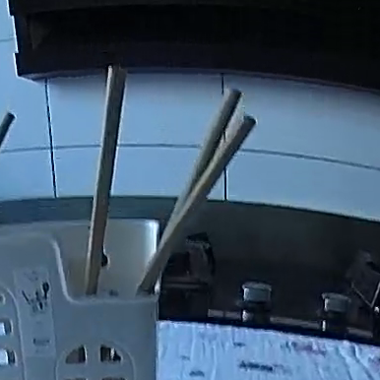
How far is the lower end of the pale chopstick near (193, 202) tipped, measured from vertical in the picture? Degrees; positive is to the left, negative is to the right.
32
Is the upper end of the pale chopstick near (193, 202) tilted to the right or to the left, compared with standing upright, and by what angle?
29 degrees right
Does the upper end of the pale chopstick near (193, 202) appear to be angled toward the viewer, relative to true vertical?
Yes
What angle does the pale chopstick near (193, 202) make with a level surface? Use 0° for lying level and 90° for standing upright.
52 degrees
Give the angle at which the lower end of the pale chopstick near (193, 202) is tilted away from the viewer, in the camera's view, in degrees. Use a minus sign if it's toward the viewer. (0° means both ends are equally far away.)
28
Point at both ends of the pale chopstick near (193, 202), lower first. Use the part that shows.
(138, 291) and (249, 116)
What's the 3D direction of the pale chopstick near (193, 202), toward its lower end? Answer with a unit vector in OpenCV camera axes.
[-0.45, 0.77, 0.45]
